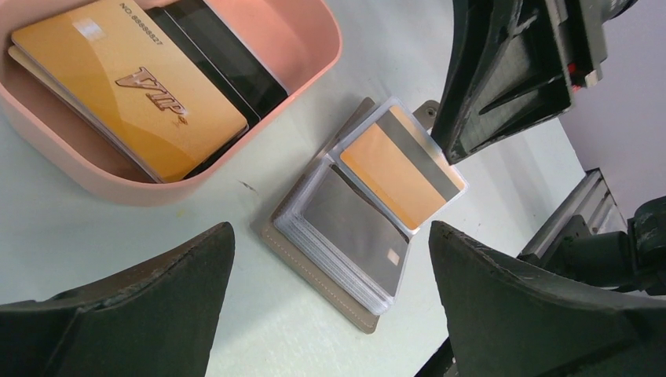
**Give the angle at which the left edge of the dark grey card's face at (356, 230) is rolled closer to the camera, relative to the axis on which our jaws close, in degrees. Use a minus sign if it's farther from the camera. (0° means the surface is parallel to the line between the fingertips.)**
38

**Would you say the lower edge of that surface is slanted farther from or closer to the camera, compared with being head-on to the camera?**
Closer

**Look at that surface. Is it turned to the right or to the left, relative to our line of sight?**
Right

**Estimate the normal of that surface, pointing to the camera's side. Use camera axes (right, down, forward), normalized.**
(0.61, -0.36, -0.71)

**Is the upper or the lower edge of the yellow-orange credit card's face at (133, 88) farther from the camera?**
Upper

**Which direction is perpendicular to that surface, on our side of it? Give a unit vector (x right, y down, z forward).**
(0.54, -0.27, -0.80)

